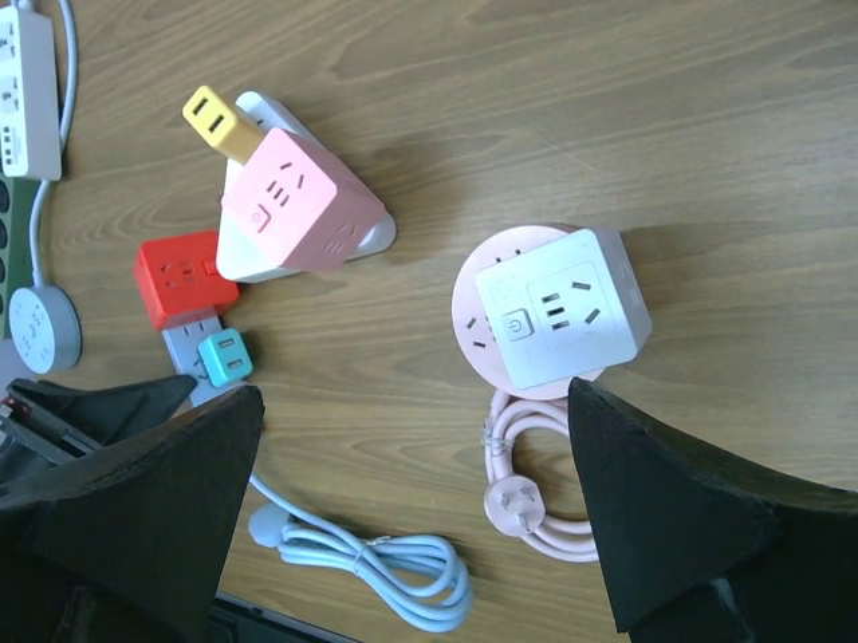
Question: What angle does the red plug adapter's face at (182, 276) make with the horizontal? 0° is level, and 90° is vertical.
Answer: 69°

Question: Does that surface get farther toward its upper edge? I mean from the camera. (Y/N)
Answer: Y

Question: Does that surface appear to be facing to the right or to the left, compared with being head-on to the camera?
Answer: To the right

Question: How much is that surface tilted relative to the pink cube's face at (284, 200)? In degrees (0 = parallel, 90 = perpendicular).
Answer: 58°

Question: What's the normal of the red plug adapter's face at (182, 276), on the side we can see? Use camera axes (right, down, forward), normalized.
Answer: (0.58, -0.15, -0.80)

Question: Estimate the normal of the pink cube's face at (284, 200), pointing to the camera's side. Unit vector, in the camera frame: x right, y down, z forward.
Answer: (-0.37, 0.00, -0.93)

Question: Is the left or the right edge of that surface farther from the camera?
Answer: The left edge

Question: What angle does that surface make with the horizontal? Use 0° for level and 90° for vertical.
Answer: 13°

